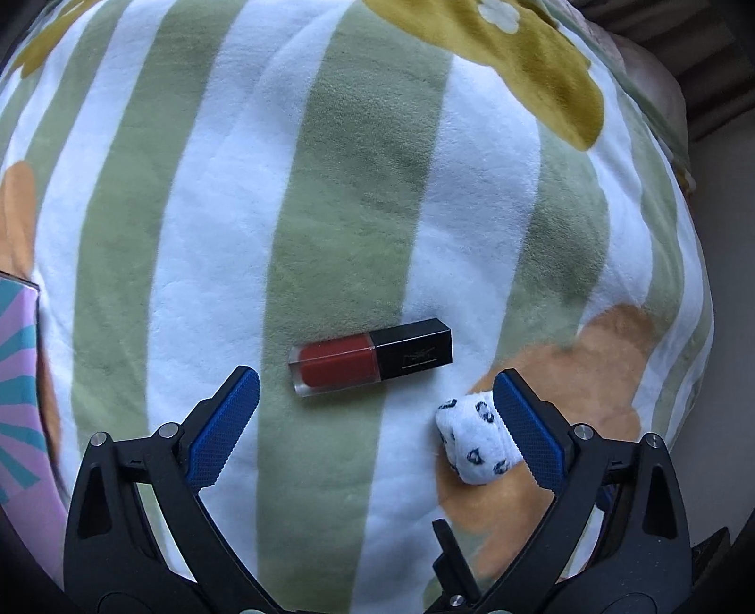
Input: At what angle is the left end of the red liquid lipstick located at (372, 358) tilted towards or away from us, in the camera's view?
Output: towards by 4°
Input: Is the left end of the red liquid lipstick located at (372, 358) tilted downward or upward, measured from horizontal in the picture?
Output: down
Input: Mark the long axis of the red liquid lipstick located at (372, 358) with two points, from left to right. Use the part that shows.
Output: (291, 375) and (452, 336)
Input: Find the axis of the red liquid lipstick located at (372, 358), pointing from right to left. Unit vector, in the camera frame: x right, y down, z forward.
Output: [-0.97, 0.22, -0.12]
